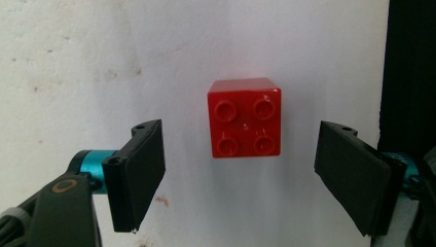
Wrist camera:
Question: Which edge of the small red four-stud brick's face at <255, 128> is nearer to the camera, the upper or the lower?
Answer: upper

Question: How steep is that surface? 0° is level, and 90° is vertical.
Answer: 1 degree

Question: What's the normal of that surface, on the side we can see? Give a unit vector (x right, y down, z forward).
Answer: (-0.05, 0.28, -0.96)

